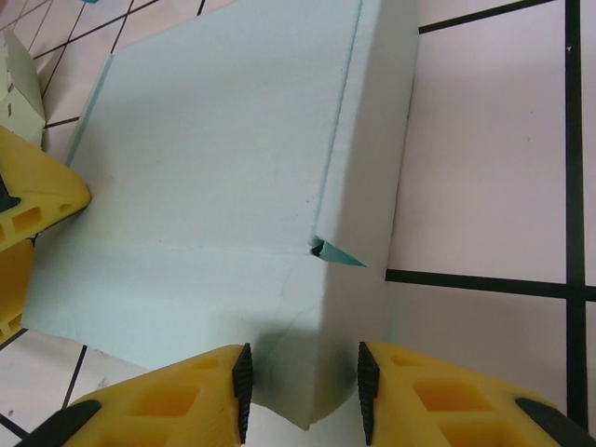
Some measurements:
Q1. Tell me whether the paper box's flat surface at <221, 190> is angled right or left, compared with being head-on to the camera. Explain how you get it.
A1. Normal (right, down, forward): [-0.51, -0.29, -0.81]
Result: left

